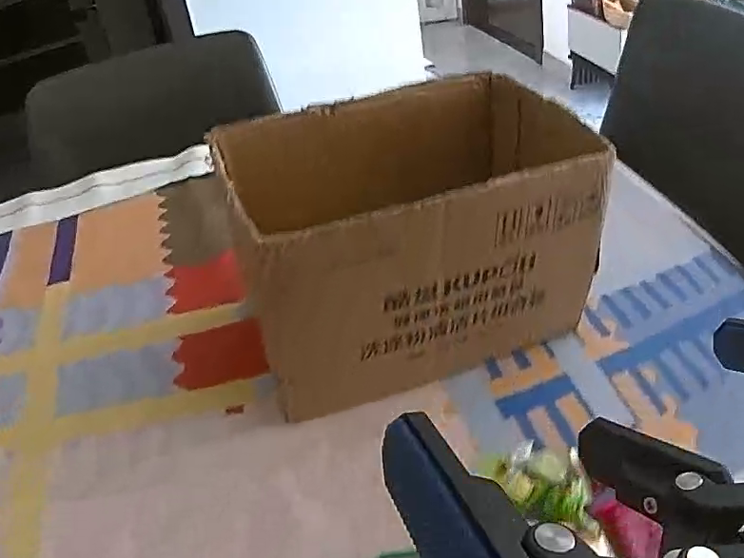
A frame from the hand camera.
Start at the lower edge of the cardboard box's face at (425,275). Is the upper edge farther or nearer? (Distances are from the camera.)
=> Nearer
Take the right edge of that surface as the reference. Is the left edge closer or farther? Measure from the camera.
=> Closer
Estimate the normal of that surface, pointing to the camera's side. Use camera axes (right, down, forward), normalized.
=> [0.34, 0.61, -0.71]
